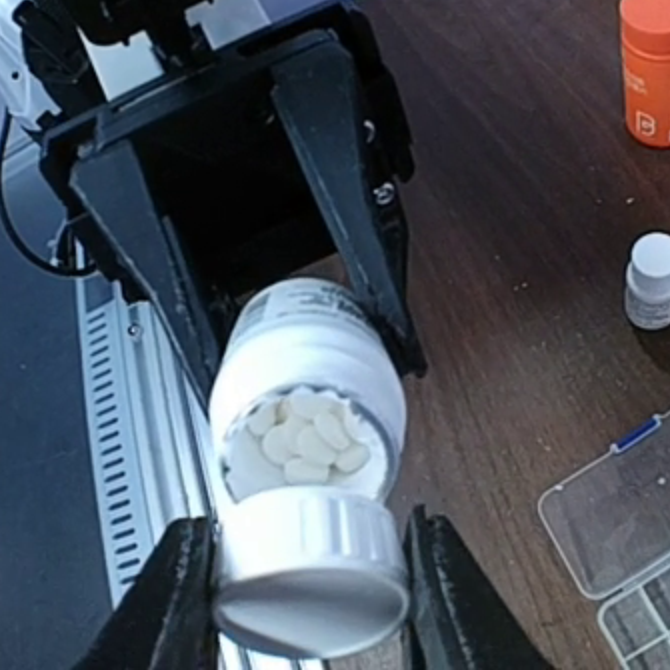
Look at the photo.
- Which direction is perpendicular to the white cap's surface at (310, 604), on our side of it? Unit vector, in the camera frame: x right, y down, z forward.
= (0.06, 0.54, -0.84)
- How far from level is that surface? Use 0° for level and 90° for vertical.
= 63°
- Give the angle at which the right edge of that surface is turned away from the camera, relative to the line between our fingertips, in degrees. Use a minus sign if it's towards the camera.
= 1
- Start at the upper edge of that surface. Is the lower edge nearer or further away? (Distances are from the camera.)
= further away
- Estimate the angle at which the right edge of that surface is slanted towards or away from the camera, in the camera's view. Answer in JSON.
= {"direction": "away", "degrees": 3}
